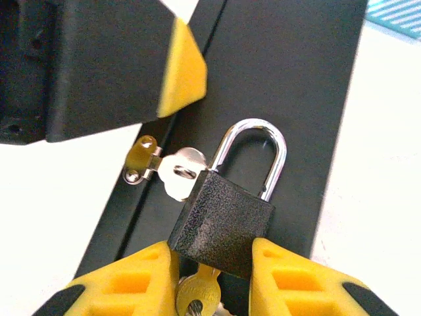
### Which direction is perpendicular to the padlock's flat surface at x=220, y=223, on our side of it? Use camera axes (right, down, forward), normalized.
(0.34, -0.14, -0.93)

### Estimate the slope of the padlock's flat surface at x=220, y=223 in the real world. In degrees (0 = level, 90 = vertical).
31°.

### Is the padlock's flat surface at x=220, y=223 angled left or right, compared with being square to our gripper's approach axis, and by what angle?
Right by 24°.

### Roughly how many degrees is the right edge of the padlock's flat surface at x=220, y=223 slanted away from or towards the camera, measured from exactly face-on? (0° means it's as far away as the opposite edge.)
Away by 22°.

